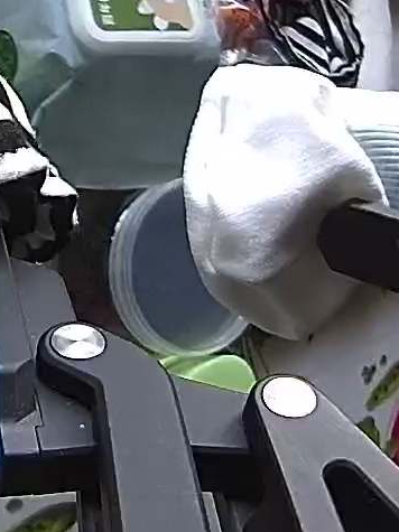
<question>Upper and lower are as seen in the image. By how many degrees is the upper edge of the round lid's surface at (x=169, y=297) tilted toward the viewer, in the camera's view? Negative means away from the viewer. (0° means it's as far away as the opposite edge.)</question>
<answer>-2</answer>
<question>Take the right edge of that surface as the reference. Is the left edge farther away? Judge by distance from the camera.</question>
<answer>No.</answer>
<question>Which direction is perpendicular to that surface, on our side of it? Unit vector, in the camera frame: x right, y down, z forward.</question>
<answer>x=0.67, y=-0.08, z=-0.74</answer>
